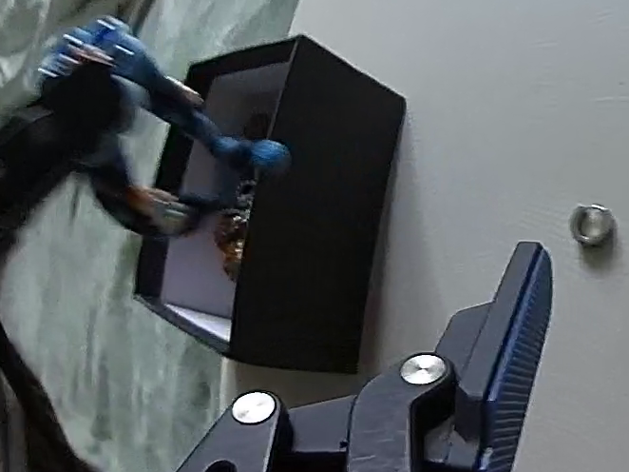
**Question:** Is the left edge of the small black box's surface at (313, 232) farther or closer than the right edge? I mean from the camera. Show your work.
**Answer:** Normal (right, down, forward): (0.59, 0.08, -0.80)
Result: closer

